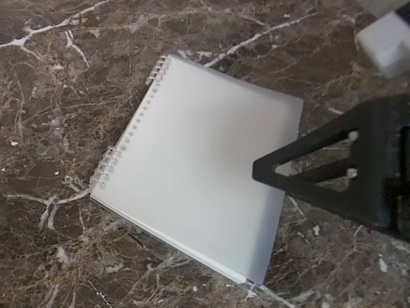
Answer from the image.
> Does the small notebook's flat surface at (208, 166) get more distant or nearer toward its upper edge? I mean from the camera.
more distant
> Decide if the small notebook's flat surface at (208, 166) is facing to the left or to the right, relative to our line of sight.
to the right
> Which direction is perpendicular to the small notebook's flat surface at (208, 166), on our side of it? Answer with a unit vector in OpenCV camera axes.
(0.41, -0.52, -0.75)
